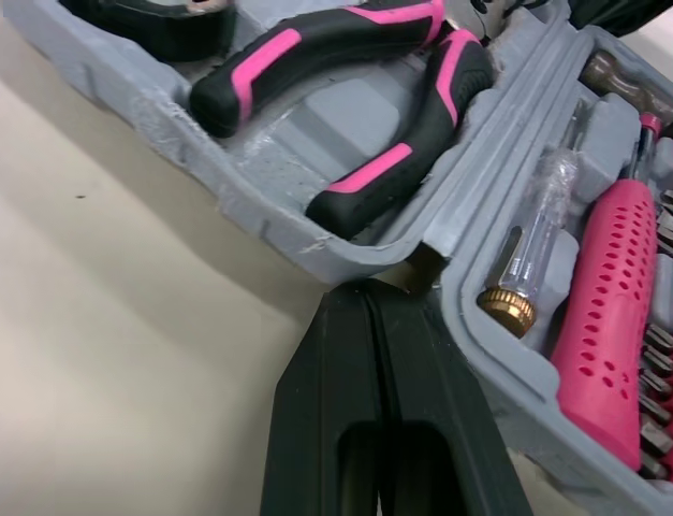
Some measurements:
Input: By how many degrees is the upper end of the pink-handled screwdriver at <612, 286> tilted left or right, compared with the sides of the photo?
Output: right by 10°
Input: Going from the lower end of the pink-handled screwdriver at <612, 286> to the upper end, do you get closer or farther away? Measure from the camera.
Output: farther away
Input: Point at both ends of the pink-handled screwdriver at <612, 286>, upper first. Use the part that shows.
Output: <643, 115> and <581, 453>
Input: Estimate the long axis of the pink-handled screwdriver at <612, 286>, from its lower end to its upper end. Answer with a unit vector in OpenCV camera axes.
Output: [0.51, -0.63, 0.58]
